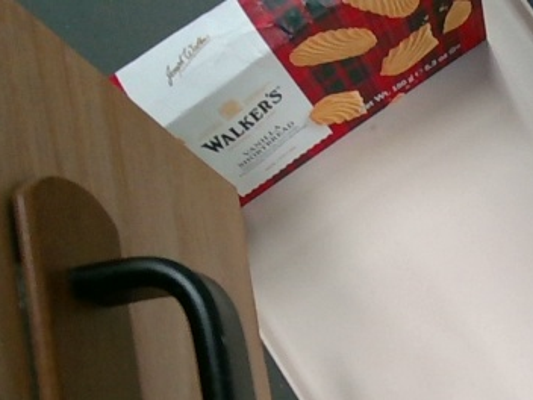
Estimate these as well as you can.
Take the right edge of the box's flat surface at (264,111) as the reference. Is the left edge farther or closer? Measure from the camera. Closer
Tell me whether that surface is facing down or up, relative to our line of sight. Down
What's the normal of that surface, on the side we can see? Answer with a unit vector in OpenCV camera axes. [0.47, 0.71, -0.51]
